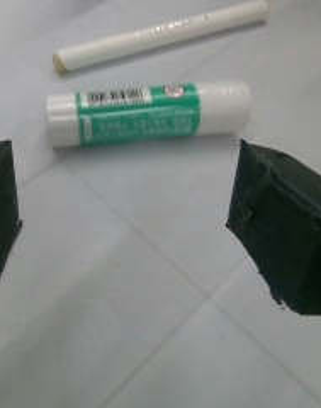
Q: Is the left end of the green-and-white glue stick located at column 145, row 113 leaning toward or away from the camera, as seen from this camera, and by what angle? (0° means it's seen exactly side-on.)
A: 12 deg toward the camera.
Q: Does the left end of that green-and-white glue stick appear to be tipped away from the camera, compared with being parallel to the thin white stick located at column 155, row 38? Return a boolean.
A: True
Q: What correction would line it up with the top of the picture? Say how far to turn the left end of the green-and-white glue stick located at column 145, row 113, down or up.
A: Turn it 5 deg up.
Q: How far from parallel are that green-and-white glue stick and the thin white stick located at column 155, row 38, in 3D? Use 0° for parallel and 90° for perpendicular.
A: 15 deg.
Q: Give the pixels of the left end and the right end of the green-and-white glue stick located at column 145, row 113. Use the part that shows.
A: column 47, row 122 and column 250, row 104
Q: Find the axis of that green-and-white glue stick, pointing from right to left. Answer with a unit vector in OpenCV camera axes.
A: x=-0.97, y=0.10, z=-0.21
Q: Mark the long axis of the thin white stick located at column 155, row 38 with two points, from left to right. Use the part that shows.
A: column 53, row 62 and column 269, row 11
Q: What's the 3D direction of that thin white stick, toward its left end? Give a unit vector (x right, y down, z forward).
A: x=-0.89, y=0.30, z=-0.35
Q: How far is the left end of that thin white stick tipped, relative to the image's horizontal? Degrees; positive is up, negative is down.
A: -13
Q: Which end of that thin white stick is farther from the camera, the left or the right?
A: The right end.
